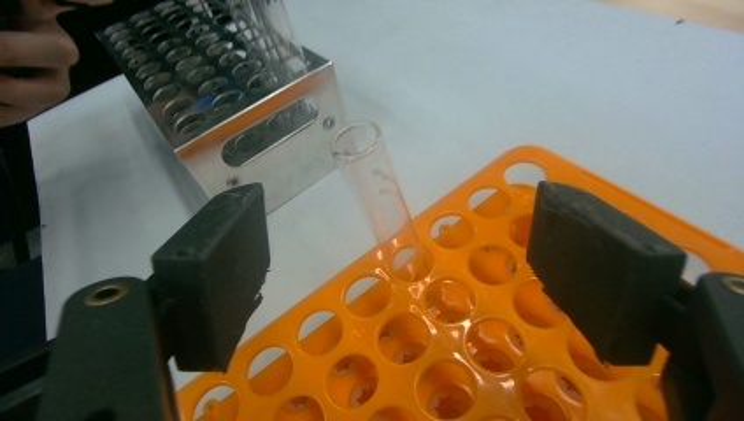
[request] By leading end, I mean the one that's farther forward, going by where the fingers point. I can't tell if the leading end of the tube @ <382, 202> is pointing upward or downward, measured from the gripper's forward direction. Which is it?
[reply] down
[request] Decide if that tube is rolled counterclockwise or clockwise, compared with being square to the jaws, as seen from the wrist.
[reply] CCW
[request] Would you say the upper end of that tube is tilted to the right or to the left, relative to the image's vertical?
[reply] left
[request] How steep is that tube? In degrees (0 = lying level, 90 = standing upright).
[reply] 83 degrees
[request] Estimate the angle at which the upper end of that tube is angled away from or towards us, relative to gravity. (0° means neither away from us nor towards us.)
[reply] 1 degree towards
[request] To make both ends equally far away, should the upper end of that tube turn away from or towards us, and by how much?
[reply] turn it 52 degrees away from us
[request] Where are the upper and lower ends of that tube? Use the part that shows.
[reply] <346, 125> and <418, 279>
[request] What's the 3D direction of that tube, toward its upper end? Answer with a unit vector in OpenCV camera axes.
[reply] x=-0.30, y=-0.58, z=-0.75
